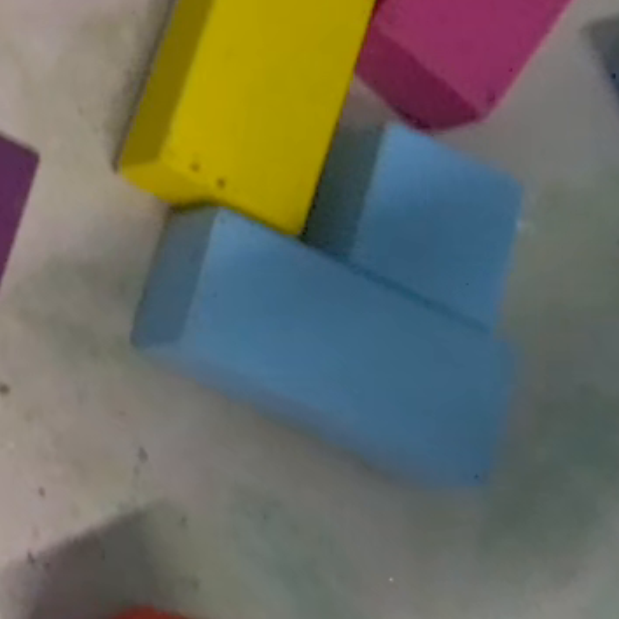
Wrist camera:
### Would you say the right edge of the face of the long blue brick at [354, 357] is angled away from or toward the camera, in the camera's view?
Away from the camera.

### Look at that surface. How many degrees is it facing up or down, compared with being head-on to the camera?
6° up.

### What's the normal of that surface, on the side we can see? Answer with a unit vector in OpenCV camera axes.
(0.66, -0.10, -0.75)

